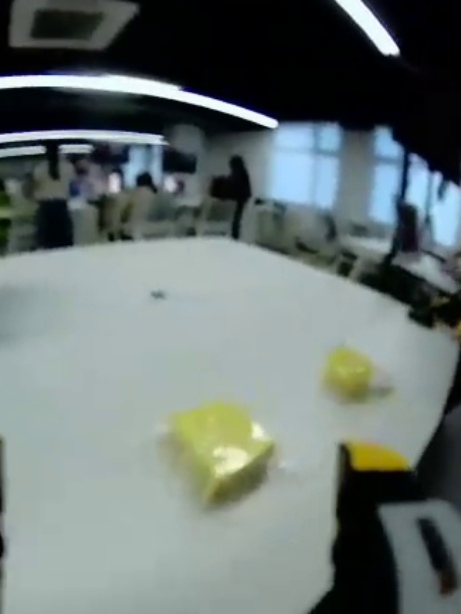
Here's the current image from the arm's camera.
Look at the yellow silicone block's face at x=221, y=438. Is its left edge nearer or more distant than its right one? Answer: nearer
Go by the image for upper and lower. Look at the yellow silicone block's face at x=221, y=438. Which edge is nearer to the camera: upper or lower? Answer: the lower edge
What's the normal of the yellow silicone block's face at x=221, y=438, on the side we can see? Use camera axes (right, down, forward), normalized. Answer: [0.16, -0.89, -0.42]
